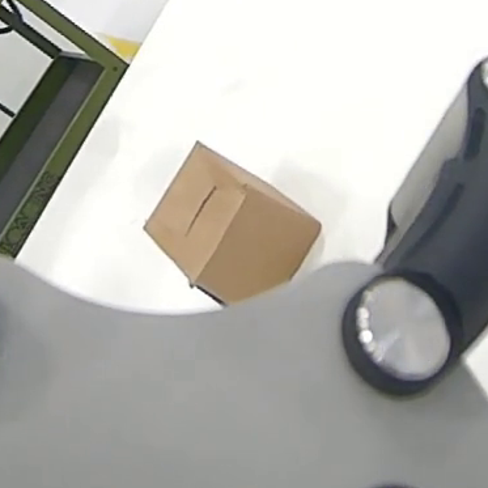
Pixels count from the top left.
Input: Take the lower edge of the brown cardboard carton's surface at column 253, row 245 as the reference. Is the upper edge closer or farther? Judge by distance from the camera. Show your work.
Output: Normal (right, down, forward): (0.38, 0.42, -0.83)
Result: Closer
